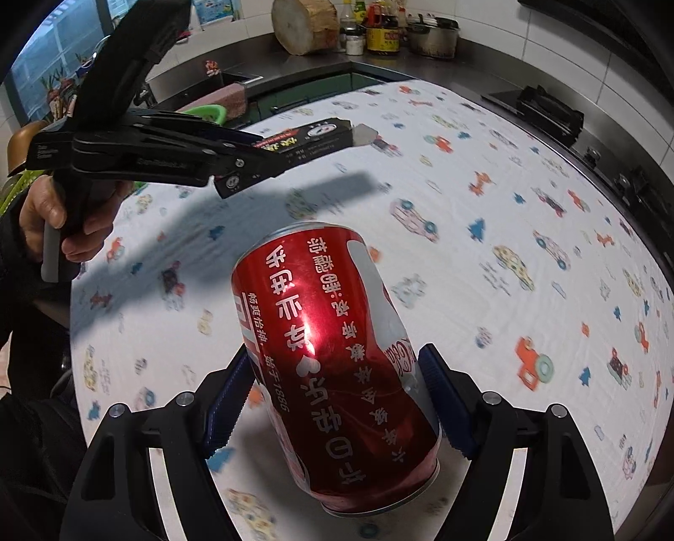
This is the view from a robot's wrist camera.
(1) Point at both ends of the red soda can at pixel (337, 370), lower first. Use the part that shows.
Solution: (388, 509) and (291, 225)
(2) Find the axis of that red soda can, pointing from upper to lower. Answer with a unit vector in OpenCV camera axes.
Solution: x=0.32, y=0.89, z=-0.33
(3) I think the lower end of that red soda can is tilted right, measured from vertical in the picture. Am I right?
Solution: yes
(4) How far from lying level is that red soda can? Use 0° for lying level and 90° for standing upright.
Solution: 13°
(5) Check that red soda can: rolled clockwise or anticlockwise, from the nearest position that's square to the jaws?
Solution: anticlockwise
